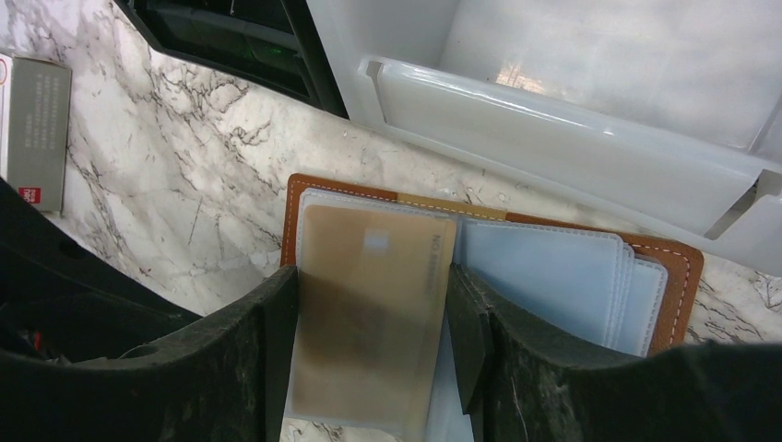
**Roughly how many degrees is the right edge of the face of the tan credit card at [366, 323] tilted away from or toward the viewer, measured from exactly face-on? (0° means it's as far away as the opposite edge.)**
Toward the viewer by 5°.

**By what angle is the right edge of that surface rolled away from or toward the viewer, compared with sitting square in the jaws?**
Toward the viewer by 2°.

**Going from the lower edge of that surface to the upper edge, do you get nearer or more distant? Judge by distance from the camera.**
Nearer.

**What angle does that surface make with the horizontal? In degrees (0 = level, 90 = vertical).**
29°.

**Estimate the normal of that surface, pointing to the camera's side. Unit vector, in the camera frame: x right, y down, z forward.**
[-0.03, 0.17, -0.98]

